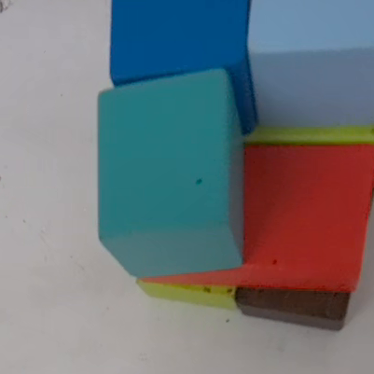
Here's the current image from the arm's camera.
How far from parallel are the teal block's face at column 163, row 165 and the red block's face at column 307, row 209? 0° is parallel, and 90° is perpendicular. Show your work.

Normal (right, down, forward): x=-0.23, y=-0.35, z=-0.91
Other normal: x=-0.19, y=-0.36, z=-0.91
Result: 2°

